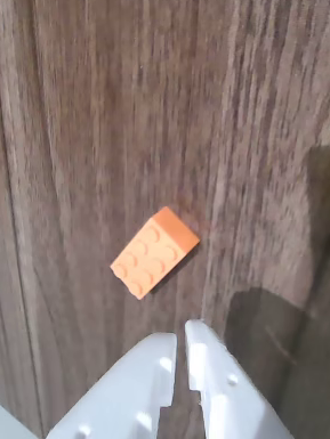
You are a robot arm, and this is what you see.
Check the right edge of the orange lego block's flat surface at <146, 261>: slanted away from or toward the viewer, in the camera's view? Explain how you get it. Normal (right, down, forward): x=-0.53, y=0.31, z=-0.79
Result: toward
